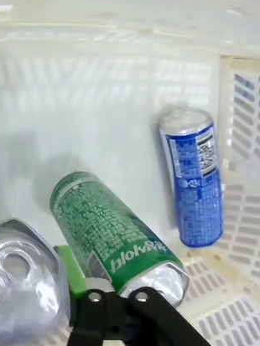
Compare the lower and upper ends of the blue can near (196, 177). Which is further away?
the lower end
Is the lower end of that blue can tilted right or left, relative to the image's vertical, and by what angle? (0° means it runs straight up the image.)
6 degrees right
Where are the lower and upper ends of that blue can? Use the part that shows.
(201, 247) and (185, 107)
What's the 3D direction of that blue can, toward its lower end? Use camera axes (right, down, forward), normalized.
x=0.21, y=0.87, z=0.45
